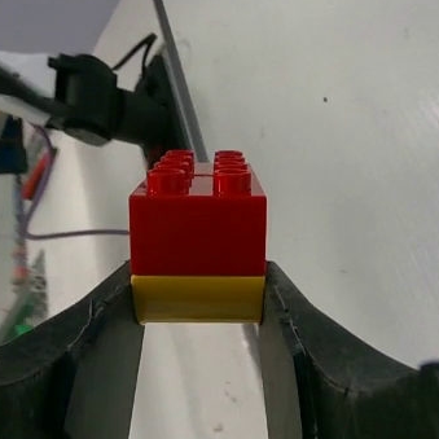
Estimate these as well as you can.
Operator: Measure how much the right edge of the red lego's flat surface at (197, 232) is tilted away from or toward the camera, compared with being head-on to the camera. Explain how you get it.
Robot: Normal (right, down, forward): [0.00, 0.26, -0.96]
Result: 2° toward.
